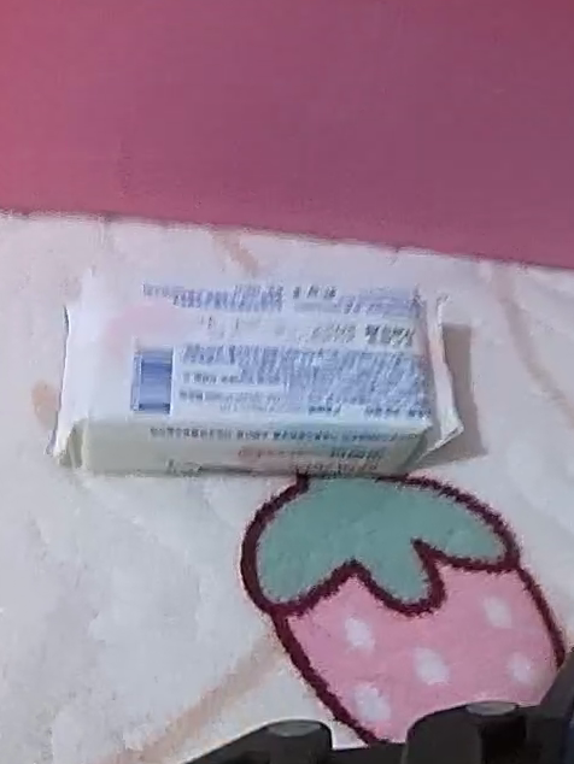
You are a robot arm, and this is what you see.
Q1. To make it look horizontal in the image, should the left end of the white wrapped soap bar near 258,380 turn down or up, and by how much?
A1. turn it 2° down

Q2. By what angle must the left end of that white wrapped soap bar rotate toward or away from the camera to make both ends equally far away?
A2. turn it 4° away from the camera

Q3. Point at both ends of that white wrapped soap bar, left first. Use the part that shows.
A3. 54,375 and 464,388

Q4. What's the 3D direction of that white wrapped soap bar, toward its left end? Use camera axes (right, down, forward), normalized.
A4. (-0.99, -0.04, -0.09)

